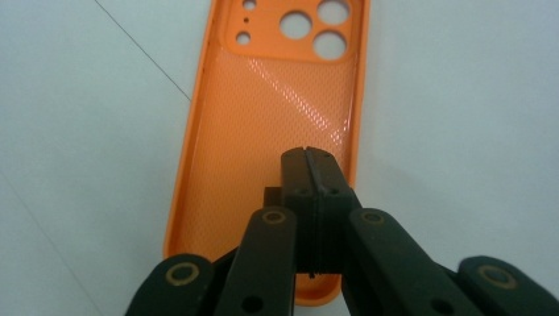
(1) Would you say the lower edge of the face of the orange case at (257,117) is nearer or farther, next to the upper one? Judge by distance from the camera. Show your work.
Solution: Normal (right, down, forward): [-0.04, -0.20, -0.98]
Result: Nearer
